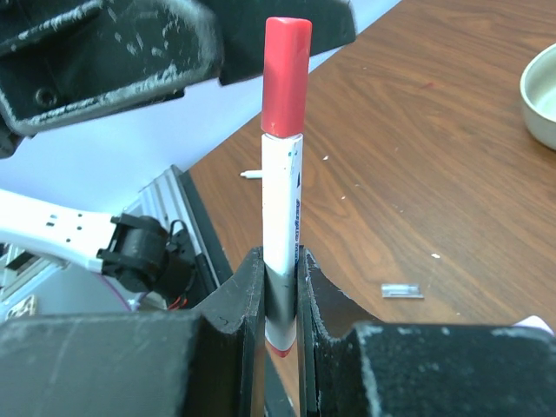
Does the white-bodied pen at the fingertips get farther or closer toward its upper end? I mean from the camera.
closer
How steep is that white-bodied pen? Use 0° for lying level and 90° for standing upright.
51°
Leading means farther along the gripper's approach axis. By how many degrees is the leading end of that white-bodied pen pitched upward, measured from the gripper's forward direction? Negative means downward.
67
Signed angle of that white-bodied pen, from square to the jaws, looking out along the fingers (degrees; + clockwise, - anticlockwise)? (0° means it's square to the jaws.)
1
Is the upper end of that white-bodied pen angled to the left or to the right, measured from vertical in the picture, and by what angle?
to the right by 1°
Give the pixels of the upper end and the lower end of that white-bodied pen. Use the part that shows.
(284, 17) and (280, 356)
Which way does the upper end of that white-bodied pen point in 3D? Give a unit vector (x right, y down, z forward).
[0.00, -0.90, -0.44]
